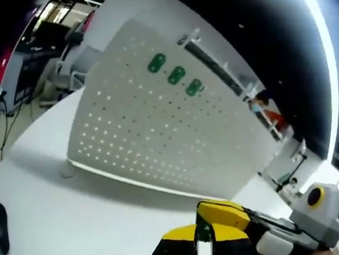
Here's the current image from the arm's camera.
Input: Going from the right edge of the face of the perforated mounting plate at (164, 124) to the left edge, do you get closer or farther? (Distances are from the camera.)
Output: Closer.
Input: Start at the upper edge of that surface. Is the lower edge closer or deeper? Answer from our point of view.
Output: Deeper.
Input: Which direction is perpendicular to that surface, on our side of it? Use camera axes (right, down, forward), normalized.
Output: [0.22, 0.42, -0.88]
